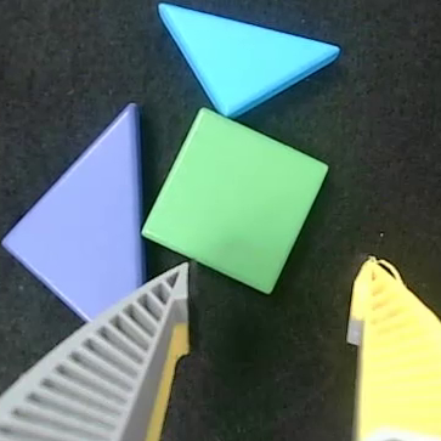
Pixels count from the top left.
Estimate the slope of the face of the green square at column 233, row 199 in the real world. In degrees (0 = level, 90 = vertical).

1 degree

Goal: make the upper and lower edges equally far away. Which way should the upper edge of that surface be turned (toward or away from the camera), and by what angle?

turn it toward the camera by 4 degrees

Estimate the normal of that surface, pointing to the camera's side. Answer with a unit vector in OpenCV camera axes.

(-0.01, -0.04, -1.00)

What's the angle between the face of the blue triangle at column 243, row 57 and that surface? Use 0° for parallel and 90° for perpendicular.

1 degree

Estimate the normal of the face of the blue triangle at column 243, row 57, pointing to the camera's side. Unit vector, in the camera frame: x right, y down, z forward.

(-0.02, -0.03, -1.00)

